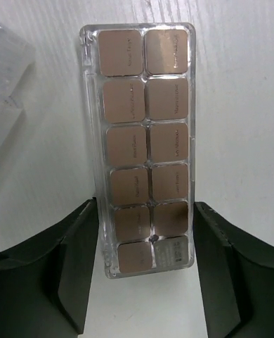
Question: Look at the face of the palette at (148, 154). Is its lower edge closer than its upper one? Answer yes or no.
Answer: no

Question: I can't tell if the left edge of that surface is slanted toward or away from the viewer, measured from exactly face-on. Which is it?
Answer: toward the viewer

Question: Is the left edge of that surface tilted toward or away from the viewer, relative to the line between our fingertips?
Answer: toward the viewer

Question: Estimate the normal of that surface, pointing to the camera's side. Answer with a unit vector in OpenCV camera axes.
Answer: (0.22, 0.28, -0.93)

